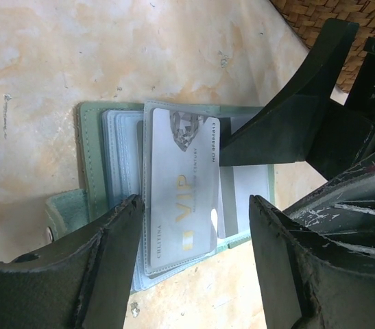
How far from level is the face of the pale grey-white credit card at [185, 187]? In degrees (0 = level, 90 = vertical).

1 degree.

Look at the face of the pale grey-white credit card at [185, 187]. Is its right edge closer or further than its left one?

Further.

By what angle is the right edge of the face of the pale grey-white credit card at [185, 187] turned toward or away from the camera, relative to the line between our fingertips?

Away from the camera by 44 degrees.

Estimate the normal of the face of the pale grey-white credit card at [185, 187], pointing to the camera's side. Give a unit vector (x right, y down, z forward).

(0.68, 0.00, -0.73)

